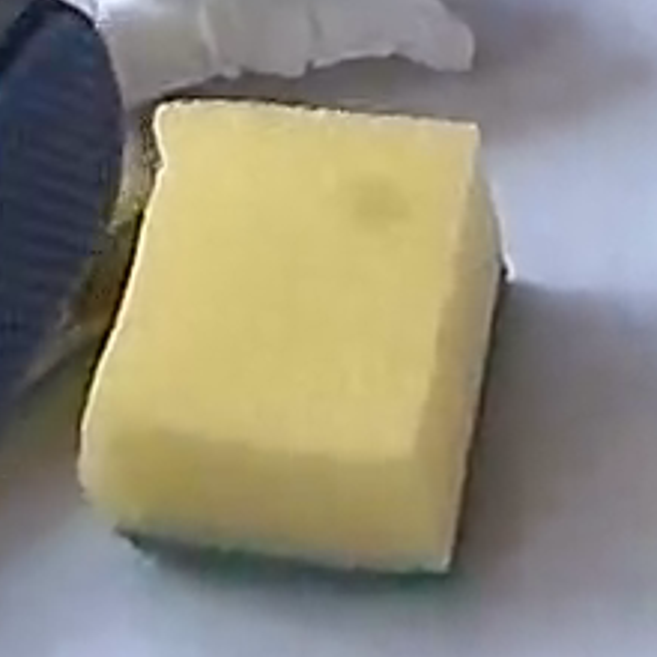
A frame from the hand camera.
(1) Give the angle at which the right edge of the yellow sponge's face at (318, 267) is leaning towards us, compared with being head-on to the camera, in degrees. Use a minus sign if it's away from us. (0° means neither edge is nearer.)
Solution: 9
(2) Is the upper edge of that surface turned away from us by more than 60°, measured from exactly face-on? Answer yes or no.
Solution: No
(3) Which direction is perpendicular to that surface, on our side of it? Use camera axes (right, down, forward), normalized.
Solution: x=-0.12, y=-0.67, z=-0.73
